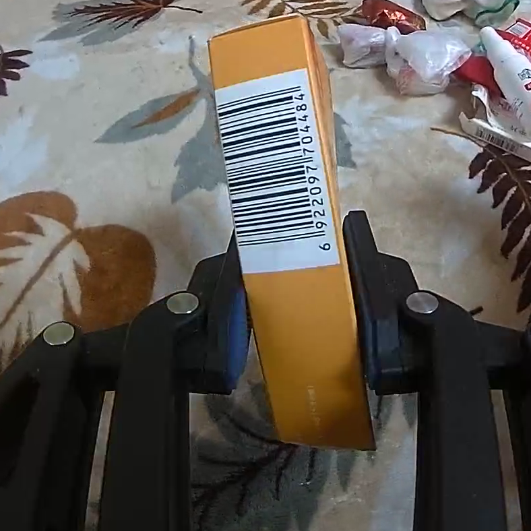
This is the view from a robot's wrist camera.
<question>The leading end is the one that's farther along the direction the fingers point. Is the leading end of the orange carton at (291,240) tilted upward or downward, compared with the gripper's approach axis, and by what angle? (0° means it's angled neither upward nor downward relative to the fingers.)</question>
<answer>64 deg up.</answer>
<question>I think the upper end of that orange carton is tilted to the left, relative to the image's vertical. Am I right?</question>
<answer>Yep.</answer>
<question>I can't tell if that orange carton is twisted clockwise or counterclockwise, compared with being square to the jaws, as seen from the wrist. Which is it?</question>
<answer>CCW.</answer>
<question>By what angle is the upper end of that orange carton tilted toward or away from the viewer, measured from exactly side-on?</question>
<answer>9 deg toward.</answer>
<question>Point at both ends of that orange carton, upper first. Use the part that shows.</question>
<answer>(261,19) and (326,456)</answer>
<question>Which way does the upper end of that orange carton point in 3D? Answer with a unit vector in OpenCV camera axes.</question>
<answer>(-0.14, -0.98, -0.17)</answer>
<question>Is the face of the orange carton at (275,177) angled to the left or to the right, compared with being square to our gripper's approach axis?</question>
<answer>Left.</answer>
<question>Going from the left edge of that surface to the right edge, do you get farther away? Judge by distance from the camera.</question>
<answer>Nope.</answer>
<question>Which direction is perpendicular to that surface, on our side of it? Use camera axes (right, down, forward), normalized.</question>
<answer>(-0.31, 0.18, -0.93)</answer>
